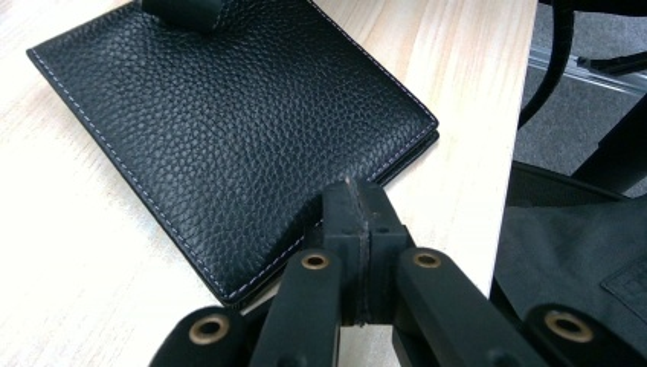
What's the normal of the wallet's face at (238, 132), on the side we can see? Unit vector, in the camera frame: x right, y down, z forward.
(0.11, -0.33, -0.94)

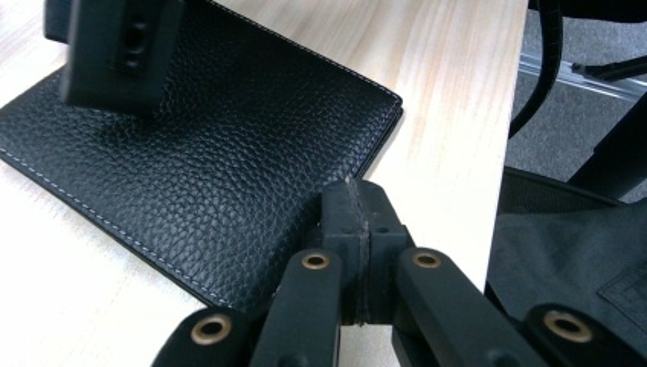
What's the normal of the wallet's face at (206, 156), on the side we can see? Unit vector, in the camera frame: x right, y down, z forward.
(0.07, -0.46, -0.88)

